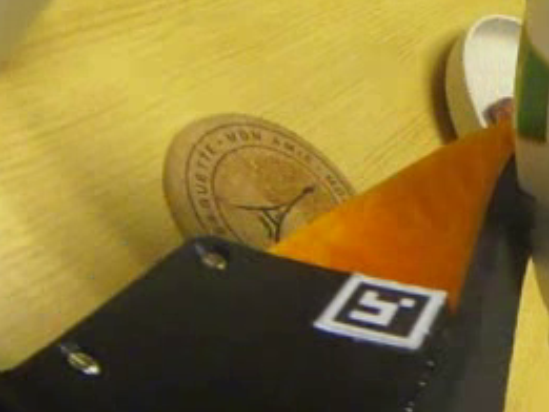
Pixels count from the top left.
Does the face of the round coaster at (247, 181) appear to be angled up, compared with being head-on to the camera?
Yep.
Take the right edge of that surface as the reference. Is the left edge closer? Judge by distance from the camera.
Yep.
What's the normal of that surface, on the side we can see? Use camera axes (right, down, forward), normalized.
x=0.48, y=-0.43, z=-0.76
